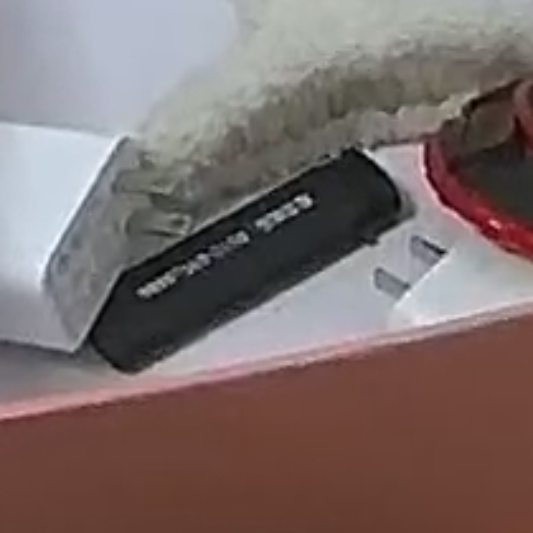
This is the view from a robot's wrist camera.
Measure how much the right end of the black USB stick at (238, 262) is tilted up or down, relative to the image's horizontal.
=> up by 29°
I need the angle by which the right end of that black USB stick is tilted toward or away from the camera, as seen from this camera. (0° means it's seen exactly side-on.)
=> away by 18°
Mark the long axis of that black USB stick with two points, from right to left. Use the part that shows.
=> (392, 175) and (83, 348)
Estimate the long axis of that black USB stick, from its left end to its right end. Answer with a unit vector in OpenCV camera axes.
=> [0.82, -0.47, 0.32]
